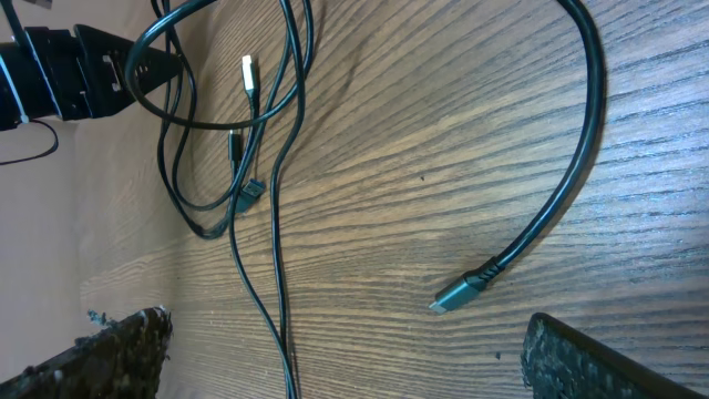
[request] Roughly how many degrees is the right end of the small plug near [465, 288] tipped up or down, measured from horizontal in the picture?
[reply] up by 34 deg
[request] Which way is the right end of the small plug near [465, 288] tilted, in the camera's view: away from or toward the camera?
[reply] toward the camera
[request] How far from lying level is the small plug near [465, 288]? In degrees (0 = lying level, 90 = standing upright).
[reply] 1 deg
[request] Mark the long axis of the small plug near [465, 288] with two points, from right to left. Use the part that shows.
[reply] [499, 265] and [431, 311]
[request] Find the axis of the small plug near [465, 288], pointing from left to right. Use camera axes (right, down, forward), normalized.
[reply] x=0.55, y=-0.63, z=-0.55
